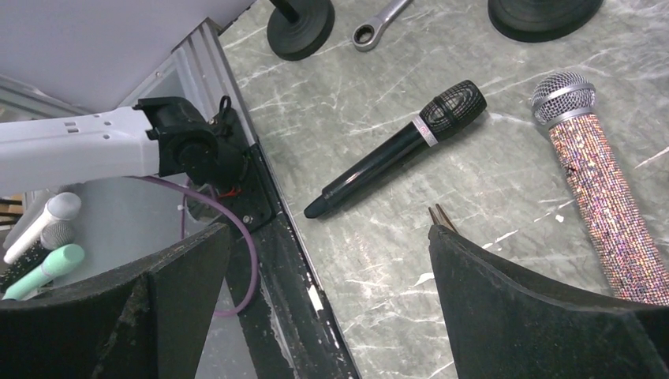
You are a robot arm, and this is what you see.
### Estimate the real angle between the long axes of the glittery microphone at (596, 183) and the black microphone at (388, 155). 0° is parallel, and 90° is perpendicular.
74 degrees

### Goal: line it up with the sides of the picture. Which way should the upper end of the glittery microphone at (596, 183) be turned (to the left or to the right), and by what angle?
turn it right by 22 degrees

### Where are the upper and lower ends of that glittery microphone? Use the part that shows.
(552, 74) and (647, 305)

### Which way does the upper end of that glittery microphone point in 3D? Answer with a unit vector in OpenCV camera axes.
(-0.21, -0.95, 0.24)

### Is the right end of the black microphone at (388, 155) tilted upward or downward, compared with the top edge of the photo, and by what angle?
up by 35 degrees

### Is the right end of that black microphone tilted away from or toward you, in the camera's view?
toward

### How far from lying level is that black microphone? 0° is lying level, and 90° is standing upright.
4 degrees

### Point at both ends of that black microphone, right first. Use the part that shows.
(480, 91) and (304, 214)

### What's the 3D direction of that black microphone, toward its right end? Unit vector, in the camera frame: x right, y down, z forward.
(0.77, -0.54, -0.33)

